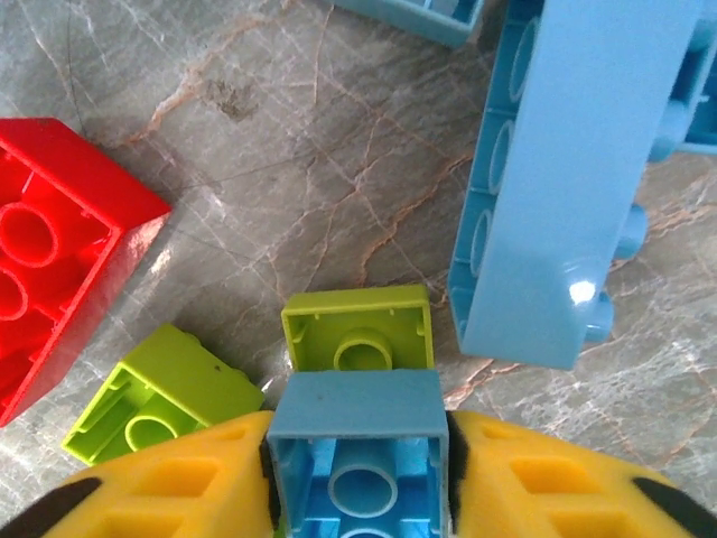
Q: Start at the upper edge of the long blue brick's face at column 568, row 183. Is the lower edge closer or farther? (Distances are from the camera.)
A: Farther
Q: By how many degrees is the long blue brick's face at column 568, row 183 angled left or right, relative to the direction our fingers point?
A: Left by 8 deg
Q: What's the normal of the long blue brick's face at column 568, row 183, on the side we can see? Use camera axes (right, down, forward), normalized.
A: (-0.15, 0.35, -0.93)
